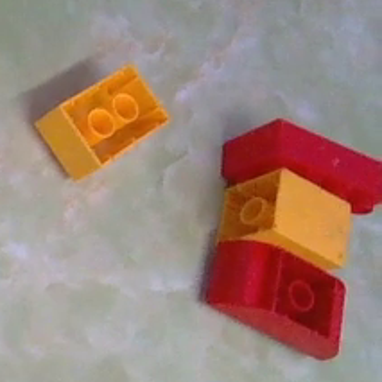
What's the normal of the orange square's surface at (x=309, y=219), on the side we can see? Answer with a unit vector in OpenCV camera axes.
(0.67, -0.25, -0.70)

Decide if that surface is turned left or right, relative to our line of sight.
right

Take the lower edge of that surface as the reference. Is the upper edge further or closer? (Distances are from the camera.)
further

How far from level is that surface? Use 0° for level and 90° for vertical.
3°

